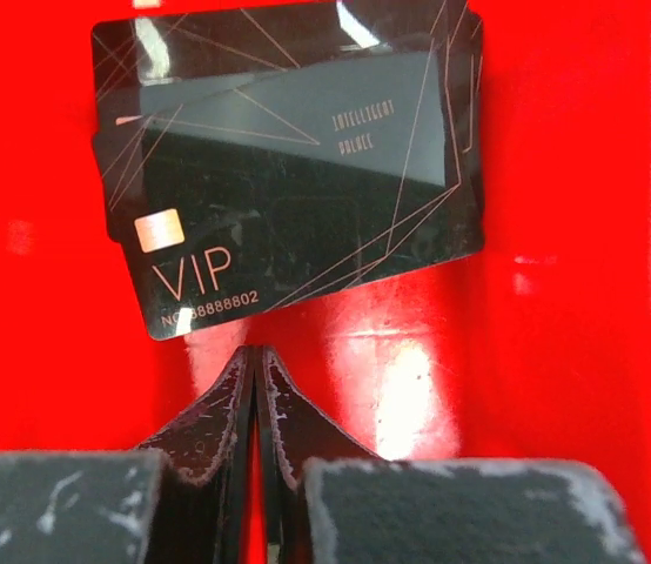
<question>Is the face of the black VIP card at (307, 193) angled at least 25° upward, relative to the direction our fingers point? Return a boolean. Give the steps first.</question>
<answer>Normal (right, down, forward): (0.08, 0.12, -0.99)
Fingers: (-0.07, -0.76, 0.65)
Result: True</answer>
